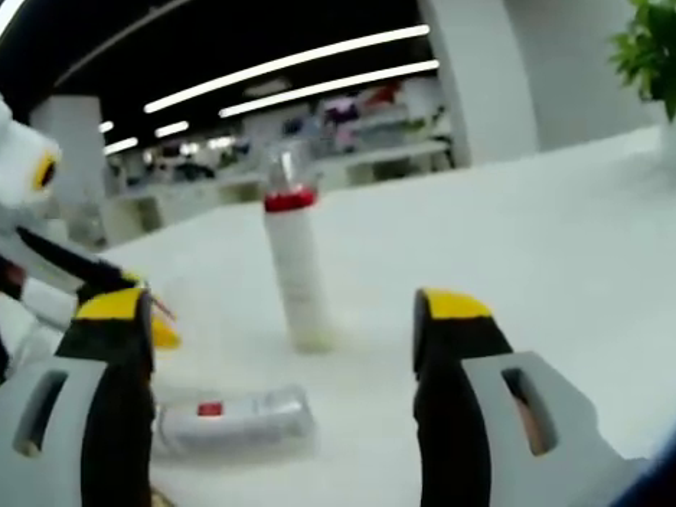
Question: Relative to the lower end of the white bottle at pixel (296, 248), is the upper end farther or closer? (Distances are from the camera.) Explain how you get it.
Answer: Ends: upper (282, 143); lower (310, 353)
Axis, lower to upper (right, down, forward): (-0.11, -0.95, -0.28)
Result: closer

